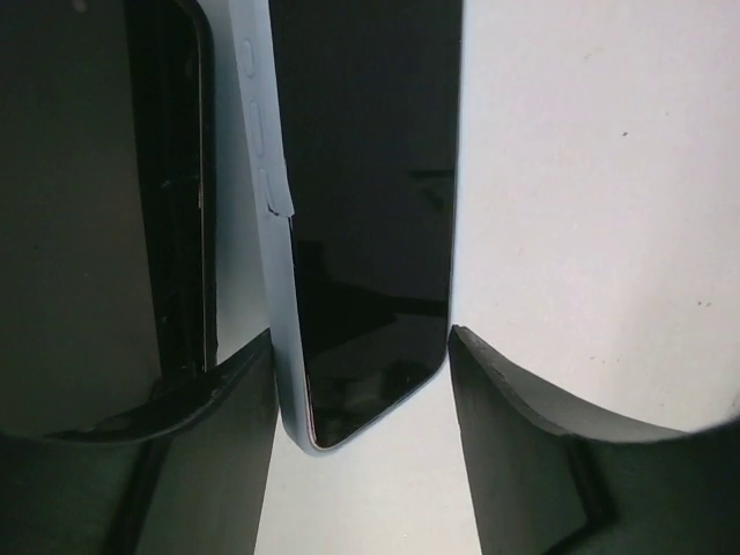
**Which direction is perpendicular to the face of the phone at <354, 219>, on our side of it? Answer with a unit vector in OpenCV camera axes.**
(0.66, 0.20, -0.73)

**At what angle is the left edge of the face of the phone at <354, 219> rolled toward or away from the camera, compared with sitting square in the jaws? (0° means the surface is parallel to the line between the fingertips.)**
42 deg toward.

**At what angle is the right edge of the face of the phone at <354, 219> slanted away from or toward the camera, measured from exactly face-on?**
39 deg away.

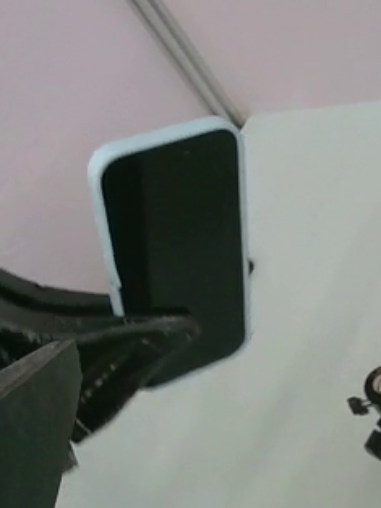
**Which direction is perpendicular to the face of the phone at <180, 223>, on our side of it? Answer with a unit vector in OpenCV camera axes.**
(0.47, 0.48, -0.74)

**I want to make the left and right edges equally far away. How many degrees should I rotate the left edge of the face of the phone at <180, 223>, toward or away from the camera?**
Turn it 31 deg away from the camera.

